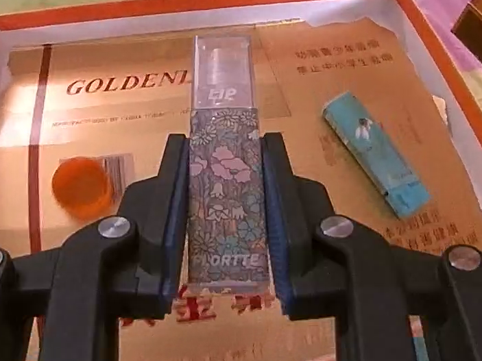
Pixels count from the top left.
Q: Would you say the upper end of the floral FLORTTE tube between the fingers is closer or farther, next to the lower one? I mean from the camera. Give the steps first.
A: Ends: upper (221,36); lower (229,293)
Axis, lower to upper (right, down, forward): x=-0.05, y=-0.94, z=0.35
Result: Farther.
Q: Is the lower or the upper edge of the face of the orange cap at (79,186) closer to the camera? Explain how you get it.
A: Normal (right, down, forward): x=0.16, y=-0.24, z=-0.96
Result: Lower.
